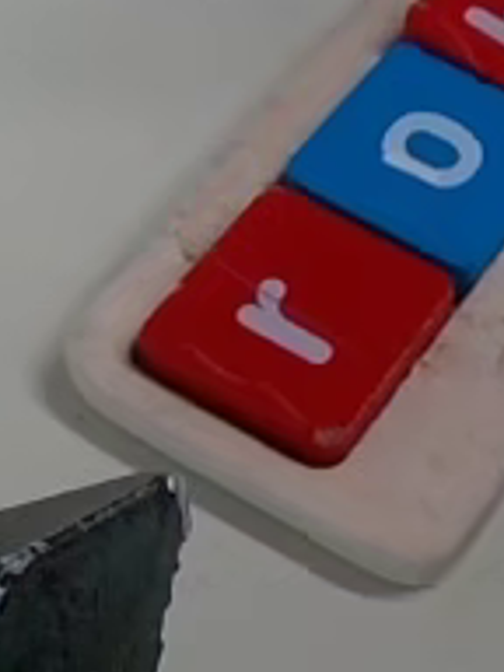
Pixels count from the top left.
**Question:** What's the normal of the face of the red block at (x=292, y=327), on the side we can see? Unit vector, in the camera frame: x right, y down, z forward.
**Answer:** (-0.05, -0.52, -0.85)

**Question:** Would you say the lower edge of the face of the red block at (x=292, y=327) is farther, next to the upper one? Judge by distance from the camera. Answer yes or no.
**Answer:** no

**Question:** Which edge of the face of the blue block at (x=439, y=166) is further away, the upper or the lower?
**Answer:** upper

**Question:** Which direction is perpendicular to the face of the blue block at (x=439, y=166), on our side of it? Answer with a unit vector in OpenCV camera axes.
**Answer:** (-0.03, -0.52, -0.85)

